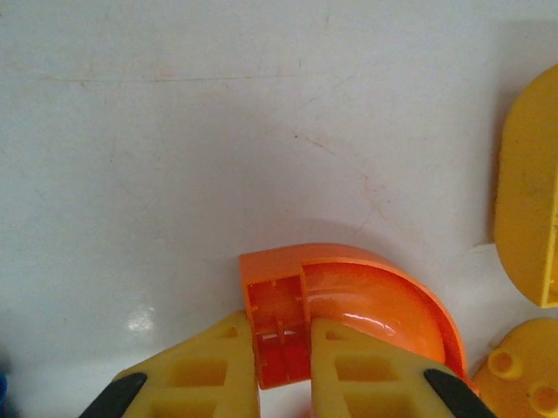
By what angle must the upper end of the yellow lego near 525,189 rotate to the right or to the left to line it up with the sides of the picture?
0 degrees.
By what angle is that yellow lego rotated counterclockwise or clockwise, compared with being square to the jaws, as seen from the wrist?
CCW by 3 degrees.
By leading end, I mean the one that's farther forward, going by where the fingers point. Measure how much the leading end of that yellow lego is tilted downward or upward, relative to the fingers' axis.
Up by 71 degrees.
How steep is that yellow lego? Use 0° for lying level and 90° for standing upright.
6 degrees.
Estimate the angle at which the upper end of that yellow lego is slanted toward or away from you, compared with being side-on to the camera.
Toward by 5 degrees.
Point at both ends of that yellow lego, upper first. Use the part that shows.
526,71 and 525,304
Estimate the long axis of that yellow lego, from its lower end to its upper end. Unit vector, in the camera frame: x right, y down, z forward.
(-0.07, -0.99, -0.11)
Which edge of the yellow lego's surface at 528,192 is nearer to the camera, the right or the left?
Right.
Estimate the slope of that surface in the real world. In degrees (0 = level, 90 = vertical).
90 degrees.
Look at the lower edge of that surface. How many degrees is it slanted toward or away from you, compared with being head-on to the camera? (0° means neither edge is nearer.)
Away by 5 degrees.
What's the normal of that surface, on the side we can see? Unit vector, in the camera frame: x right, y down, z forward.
(-0.99, 0.09, -0.15)
